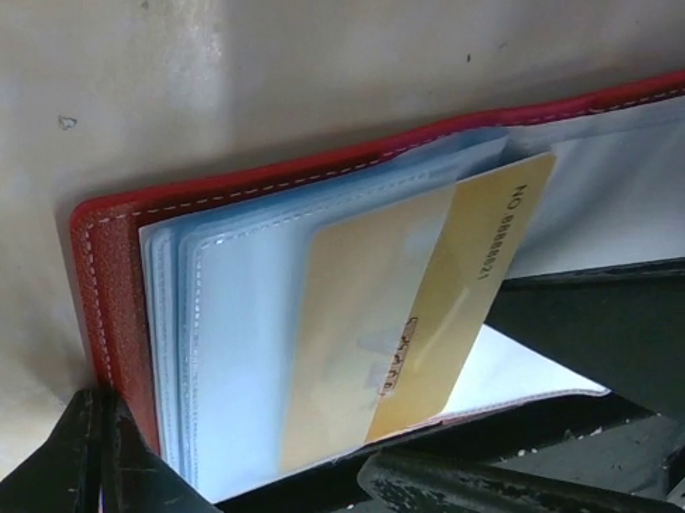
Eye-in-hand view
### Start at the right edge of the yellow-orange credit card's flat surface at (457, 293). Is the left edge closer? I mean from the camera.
Yes

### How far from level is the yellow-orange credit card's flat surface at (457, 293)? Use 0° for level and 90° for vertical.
3°

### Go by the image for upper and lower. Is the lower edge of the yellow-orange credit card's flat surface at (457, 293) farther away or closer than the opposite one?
Farther away

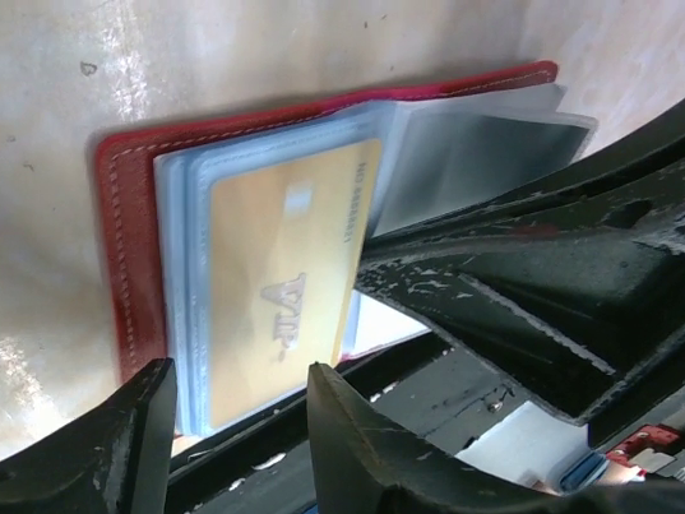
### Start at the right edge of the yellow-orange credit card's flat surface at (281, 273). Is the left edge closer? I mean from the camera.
Yes

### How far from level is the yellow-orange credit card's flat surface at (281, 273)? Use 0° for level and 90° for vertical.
1°

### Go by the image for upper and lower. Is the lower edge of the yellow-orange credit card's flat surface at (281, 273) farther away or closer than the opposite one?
Farther away

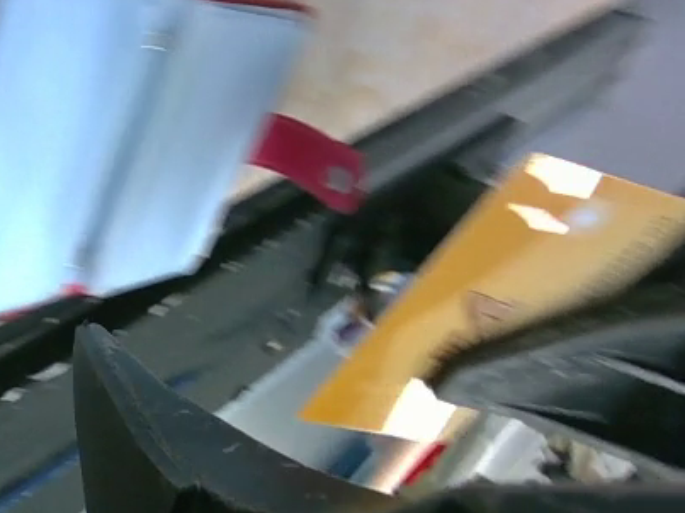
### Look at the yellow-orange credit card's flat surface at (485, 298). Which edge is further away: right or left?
Right

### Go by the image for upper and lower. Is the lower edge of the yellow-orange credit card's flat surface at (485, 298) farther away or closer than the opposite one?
Farther away

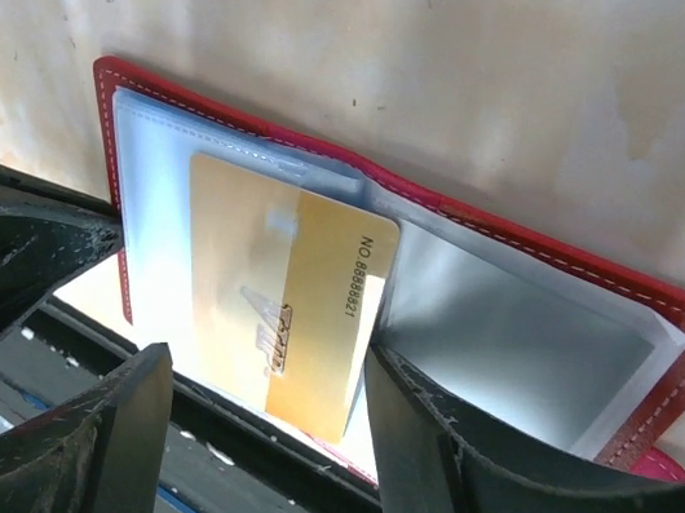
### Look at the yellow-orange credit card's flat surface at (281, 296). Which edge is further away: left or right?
Left

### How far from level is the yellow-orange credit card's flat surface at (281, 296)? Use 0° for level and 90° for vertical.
4°

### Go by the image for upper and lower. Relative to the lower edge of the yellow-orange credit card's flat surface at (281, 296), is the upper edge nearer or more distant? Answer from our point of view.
Nearer

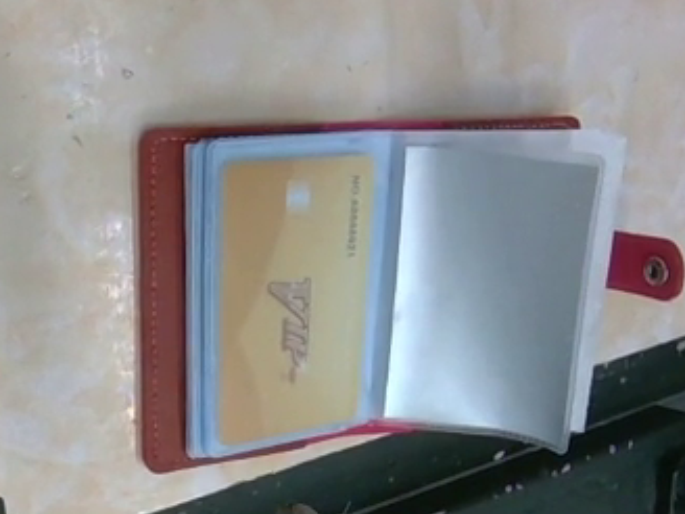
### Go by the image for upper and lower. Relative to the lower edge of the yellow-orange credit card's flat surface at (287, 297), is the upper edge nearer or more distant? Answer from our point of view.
Nearer

